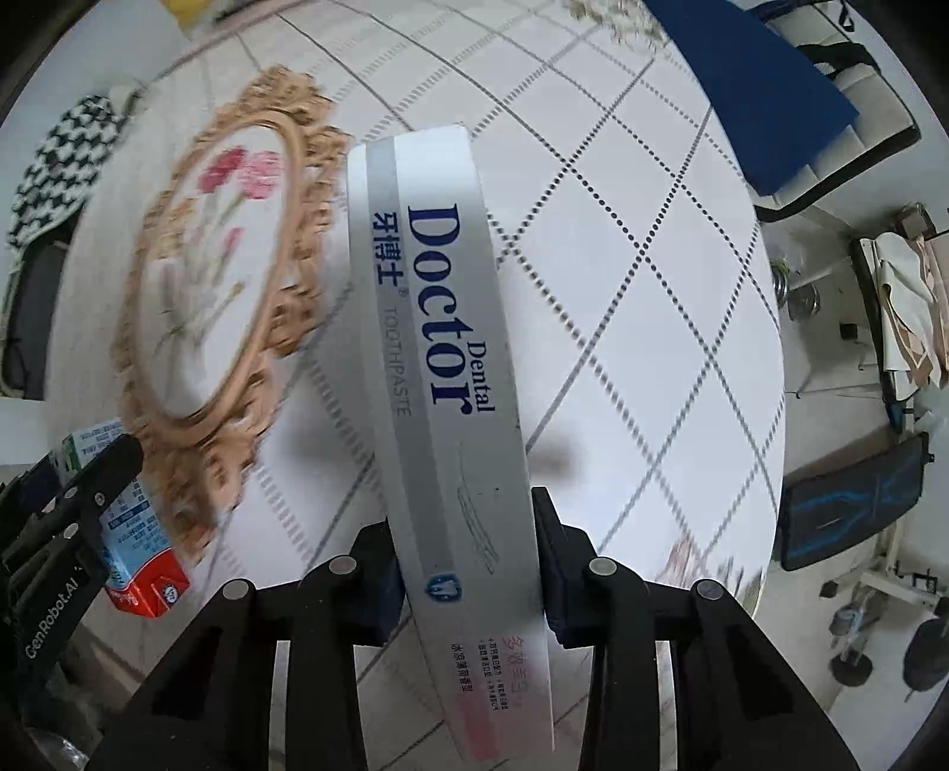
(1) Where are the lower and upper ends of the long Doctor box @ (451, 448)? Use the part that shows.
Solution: (508, 760) and (409, 131)
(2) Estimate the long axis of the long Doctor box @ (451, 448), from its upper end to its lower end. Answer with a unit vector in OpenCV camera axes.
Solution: [0.15, 0.99, 0.01]
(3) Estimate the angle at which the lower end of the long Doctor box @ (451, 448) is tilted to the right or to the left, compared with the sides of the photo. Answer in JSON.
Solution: {"direction": "right", "degrees": 9}
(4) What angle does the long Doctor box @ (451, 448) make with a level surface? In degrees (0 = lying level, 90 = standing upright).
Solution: 5°
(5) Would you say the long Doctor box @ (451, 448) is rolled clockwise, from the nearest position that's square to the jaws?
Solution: no
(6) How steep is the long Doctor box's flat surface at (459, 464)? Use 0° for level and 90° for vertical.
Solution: 9°
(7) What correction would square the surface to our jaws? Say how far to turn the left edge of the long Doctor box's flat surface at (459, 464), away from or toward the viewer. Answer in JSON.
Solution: {"turn": "away", "degrees": 4}
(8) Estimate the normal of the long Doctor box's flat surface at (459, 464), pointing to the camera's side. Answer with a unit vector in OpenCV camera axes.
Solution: [0.08, 0.00, -1.00]
